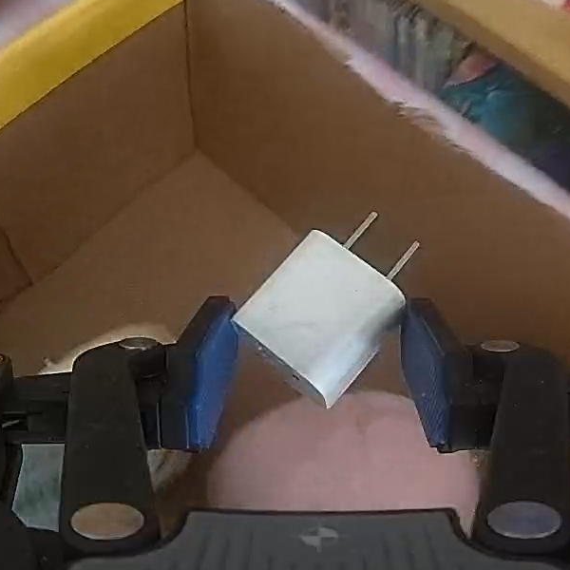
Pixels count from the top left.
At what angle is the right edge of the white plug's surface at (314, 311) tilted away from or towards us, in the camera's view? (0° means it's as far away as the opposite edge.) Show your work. Normal (right, down, forward): x=-0.05, y=-0.35, z=-0.94
Result: Towards us by 1°
